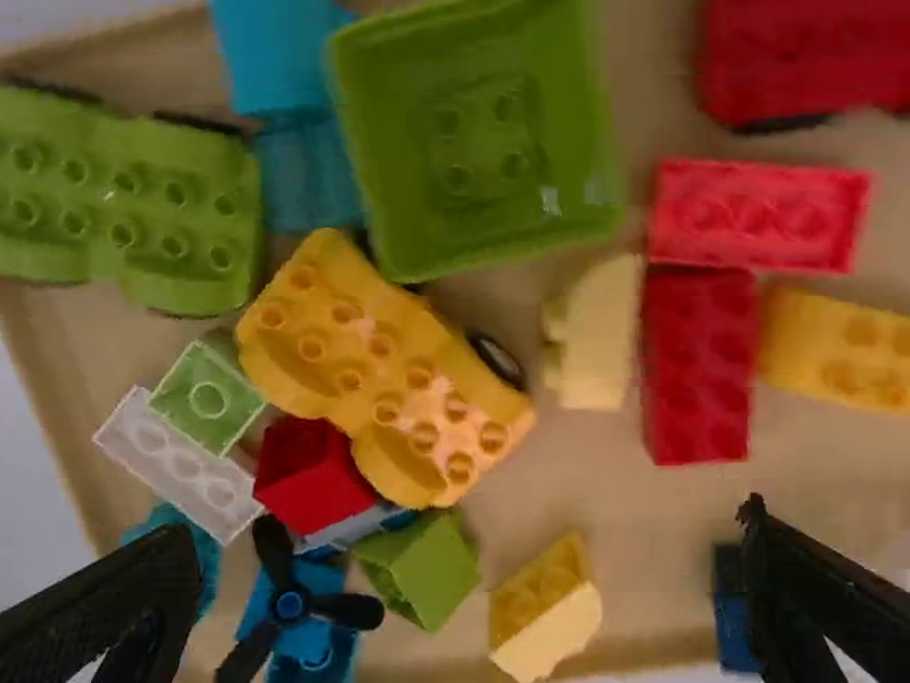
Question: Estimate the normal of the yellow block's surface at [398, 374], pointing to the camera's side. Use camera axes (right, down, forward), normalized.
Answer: [-0.06, 0.27, -0.96]

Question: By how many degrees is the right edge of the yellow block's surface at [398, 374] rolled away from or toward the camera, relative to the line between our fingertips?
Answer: 2° toward

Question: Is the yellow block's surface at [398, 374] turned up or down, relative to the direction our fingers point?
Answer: up

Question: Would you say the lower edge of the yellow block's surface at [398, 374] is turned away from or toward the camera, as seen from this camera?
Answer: away

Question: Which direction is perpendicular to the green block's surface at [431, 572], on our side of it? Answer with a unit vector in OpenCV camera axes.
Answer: [0.59, -0.05, -0.80]

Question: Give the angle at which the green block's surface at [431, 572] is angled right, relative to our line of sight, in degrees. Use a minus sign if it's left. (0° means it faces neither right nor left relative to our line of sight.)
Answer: 36

